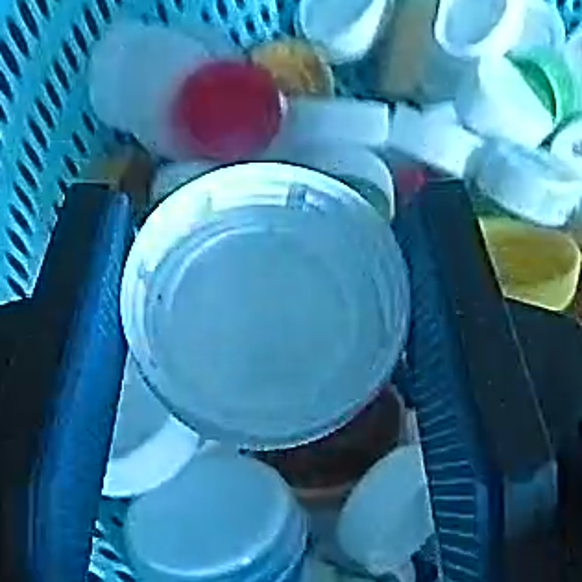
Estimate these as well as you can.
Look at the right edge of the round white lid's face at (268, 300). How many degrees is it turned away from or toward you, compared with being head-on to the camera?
1 degree toward

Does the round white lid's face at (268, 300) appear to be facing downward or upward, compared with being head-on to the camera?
up

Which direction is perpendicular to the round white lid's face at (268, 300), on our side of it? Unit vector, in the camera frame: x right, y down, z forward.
x=0.00, y=-0.24, z=-0.97

